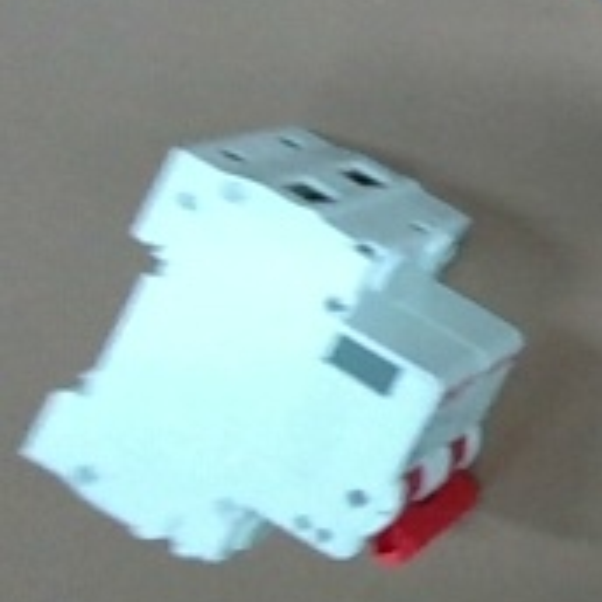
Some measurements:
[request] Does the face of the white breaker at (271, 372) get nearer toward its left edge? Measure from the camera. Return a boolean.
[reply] False
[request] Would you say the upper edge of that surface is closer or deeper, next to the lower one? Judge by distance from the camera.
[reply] Closer
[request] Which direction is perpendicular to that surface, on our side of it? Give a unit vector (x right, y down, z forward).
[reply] (-0.53, 0.24, -0.81)
